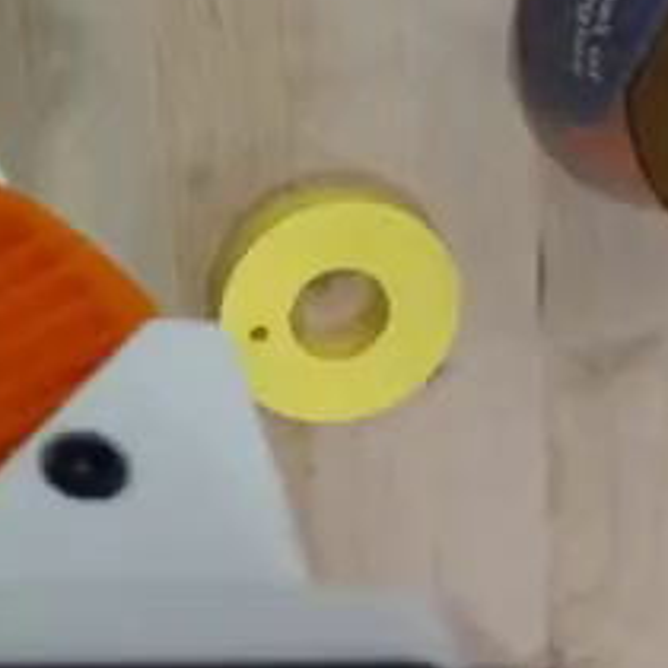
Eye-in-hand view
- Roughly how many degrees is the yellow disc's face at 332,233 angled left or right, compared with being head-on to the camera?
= Right by 23 deg
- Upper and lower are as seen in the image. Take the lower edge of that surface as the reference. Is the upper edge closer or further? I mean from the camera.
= Closer
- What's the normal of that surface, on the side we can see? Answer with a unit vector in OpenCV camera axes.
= x=0.37, y=0.40, z=-0.84
